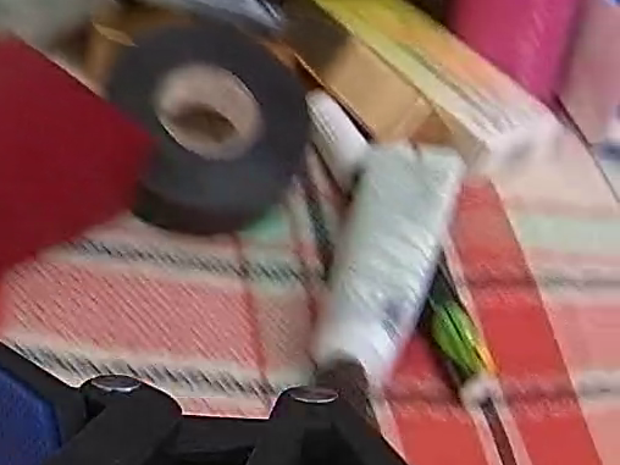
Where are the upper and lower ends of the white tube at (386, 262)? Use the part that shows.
(420, 139) and (343, 381)
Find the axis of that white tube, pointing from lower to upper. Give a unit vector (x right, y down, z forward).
[0.27, -0.60, 0.75]
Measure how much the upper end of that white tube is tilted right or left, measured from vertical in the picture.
18 deg right.
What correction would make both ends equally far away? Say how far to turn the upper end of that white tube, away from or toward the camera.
Turn it 50 deg toward the camera.
